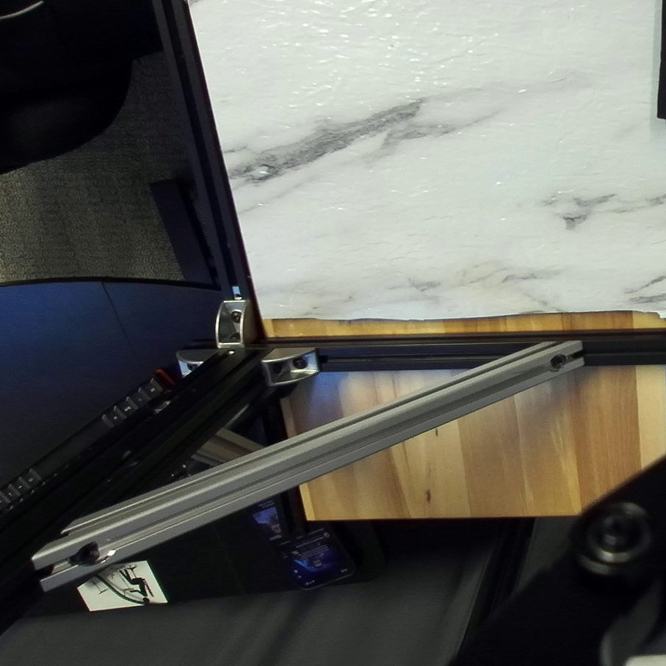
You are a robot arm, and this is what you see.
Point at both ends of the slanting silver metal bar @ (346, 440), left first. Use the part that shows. (34, 567) and (581, 344)
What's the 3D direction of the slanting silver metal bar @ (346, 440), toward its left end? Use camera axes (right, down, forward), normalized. x=-0.93, y=0.32, z=-0.19
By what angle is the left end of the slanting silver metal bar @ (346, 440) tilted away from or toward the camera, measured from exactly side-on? 10° toward
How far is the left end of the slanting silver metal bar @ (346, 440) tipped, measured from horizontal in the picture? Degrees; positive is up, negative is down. -22
